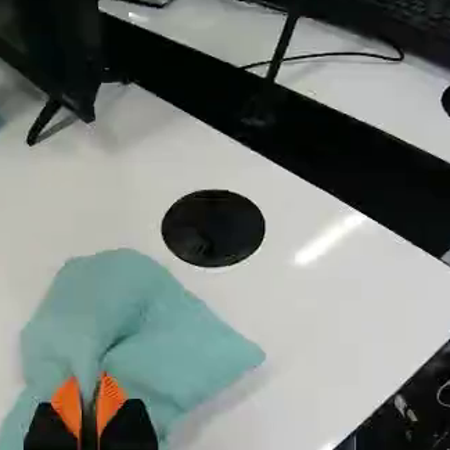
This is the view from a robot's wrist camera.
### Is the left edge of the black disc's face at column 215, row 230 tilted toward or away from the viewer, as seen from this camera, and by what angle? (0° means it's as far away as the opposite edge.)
9 degrees toward the viewer

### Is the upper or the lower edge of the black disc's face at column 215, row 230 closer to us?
the lower edge

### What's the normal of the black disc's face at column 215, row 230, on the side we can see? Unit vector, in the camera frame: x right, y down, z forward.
[0.14, -0.65, -0.74]

